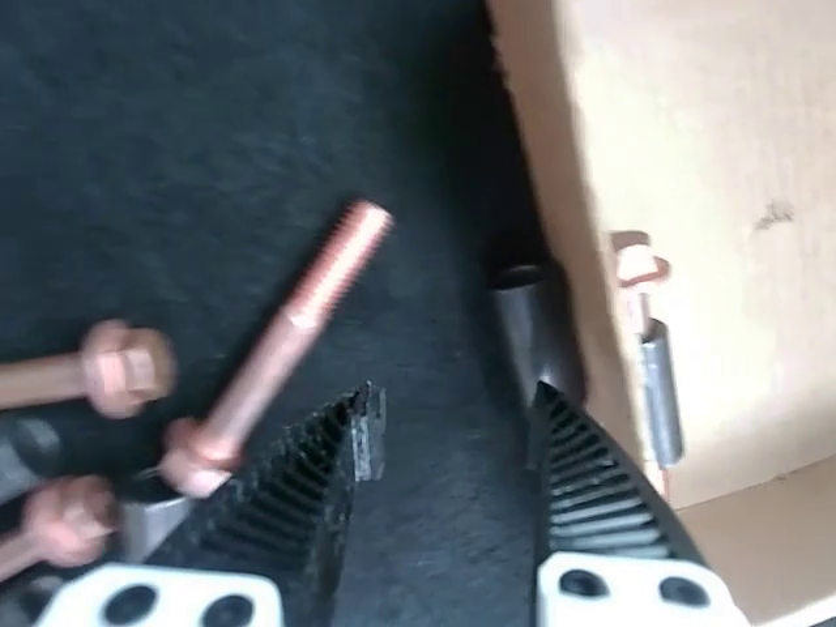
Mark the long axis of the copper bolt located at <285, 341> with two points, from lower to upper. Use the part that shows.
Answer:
<180, 491> and <379, 206>
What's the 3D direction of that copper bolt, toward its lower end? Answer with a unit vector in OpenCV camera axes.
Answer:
(-0.58, 0.81, 0.06)
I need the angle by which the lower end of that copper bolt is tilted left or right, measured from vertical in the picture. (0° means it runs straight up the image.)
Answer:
35° left
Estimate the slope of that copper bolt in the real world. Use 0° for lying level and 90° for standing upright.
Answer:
6°
